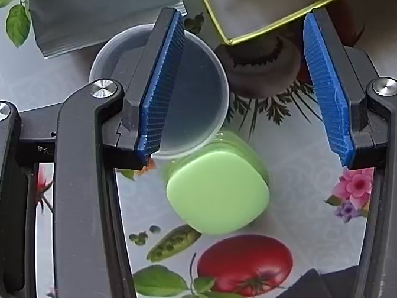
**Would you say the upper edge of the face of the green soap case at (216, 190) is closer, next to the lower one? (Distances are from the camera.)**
yes

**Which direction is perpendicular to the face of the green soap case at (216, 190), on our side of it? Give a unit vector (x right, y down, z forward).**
x=-0.01, y=0.28, z=-0.96

